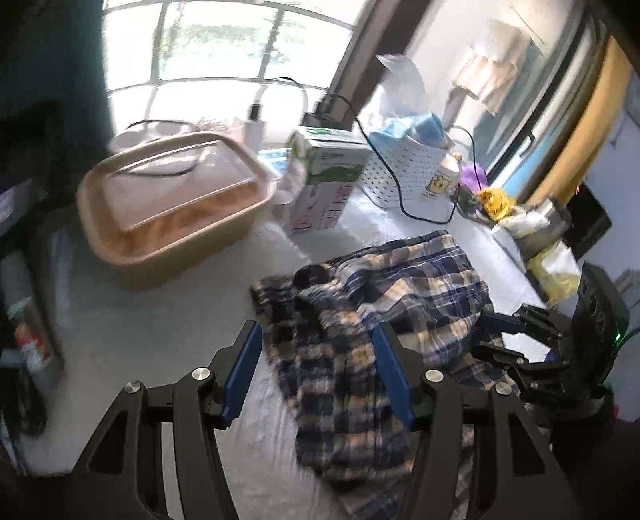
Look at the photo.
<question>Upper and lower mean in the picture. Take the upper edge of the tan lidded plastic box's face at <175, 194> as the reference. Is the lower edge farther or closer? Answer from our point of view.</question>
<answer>Closer.</answer>
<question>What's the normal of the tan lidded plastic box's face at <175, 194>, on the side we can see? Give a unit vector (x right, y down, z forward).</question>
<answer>[0.50, -0.45, -0.74]</answer>
